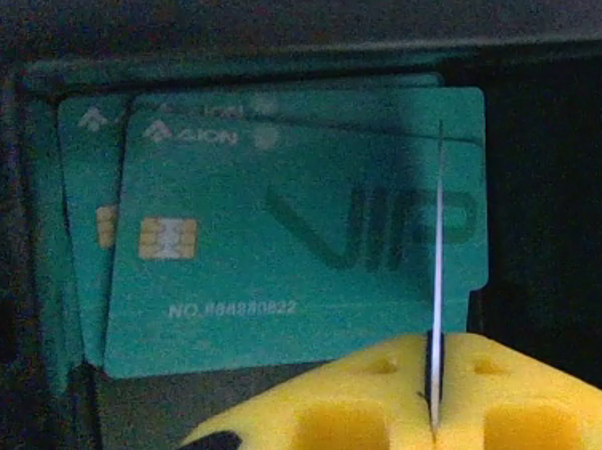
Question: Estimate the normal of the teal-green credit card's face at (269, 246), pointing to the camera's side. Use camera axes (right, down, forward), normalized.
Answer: (0.28, 0.19, -0.94)

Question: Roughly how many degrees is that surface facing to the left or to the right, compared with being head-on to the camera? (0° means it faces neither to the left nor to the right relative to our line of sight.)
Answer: Right by 14 degrees.

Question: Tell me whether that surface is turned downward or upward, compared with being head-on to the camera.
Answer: Down.

